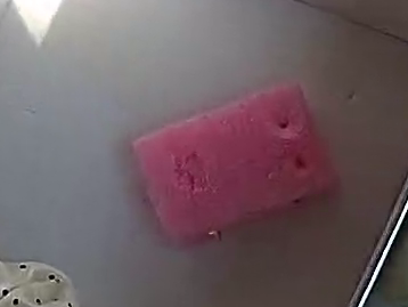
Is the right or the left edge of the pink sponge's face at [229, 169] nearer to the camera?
right
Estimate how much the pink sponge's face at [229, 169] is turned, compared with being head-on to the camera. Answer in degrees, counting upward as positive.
8
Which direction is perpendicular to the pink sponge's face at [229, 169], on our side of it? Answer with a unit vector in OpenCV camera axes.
x=-0.19, y=-0.17, z=-0.97
